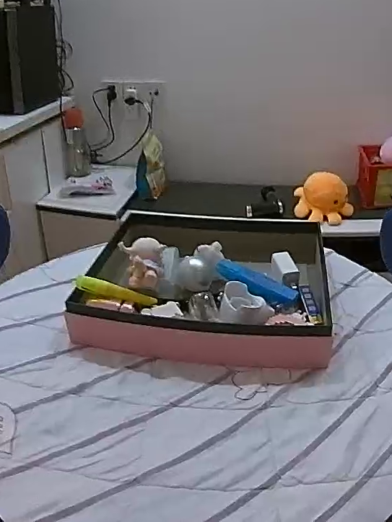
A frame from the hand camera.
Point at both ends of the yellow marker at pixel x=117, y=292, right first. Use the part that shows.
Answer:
x=159, y=303 and x=75, y=280
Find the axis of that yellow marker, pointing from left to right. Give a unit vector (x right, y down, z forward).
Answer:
(0.79, 0.25, 0.55)
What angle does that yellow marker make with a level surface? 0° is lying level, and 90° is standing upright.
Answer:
32°
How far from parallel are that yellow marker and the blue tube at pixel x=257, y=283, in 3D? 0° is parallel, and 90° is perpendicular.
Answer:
50°
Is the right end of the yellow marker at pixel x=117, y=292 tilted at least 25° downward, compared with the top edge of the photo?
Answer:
No
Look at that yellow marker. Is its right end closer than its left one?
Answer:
No
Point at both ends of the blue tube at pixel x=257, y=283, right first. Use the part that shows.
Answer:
x=298, y=303 and x=217, y=263
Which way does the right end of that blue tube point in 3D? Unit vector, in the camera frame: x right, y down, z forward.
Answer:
(0.84, 0.48, -0.26)
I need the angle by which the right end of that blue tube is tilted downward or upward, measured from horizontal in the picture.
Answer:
Downward by 27°
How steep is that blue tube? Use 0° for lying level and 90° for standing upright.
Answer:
16°
